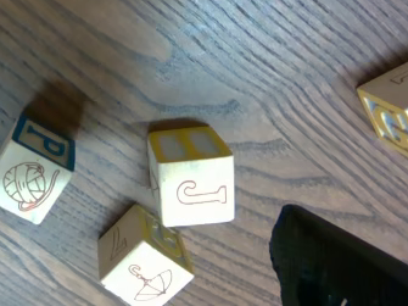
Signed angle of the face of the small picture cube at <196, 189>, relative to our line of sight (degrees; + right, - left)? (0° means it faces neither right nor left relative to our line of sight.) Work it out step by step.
Normal (right, down, forward): x=0.27, y=0.42, z=-0.87
Result: 16
